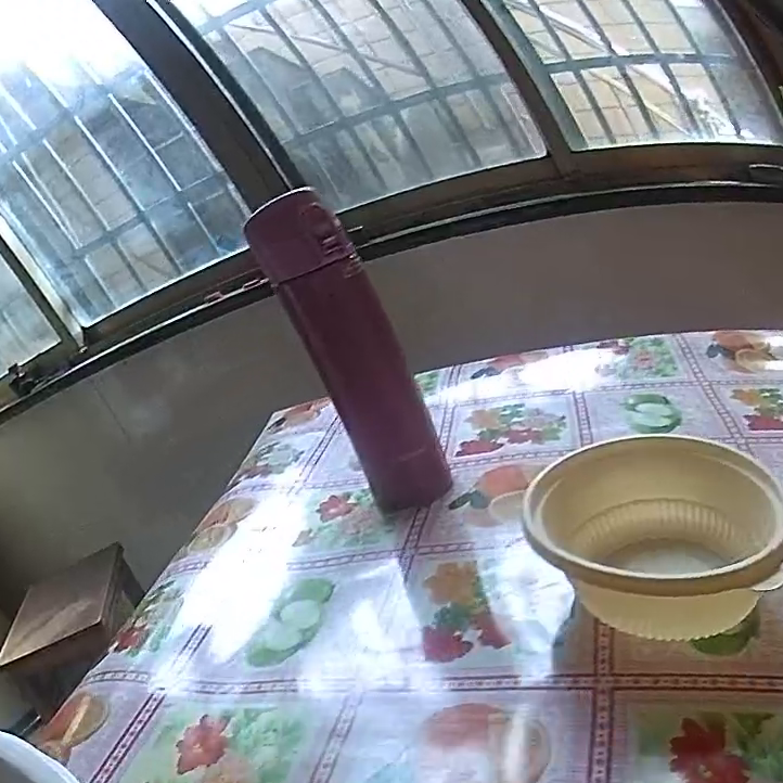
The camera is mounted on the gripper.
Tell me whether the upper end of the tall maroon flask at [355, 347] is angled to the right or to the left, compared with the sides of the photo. left
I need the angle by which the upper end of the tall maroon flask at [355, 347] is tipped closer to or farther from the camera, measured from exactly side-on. 13° closer
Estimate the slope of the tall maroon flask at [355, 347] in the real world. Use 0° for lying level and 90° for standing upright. 89°
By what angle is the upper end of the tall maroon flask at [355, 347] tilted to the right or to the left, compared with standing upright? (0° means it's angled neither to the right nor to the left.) 1° left
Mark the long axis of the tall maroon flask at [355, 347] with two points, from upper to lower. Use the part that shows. [274, 197] and [420, 505]
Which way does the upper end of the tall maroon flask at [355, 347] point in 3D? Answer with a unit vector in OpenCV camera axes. x=-0.33, y=-0.90, z=-0.29
